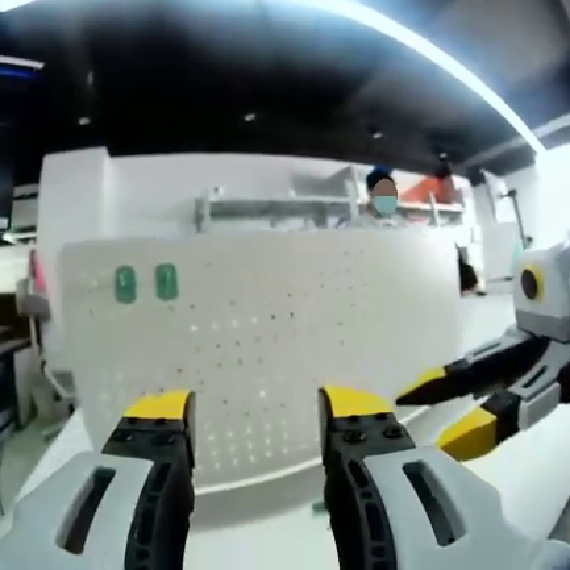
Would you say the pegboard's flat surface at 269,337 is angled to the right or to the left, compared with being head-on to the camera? right
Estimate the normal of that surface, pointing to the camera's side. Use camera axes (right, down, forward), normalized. (0.40, -0.02, -0.92)
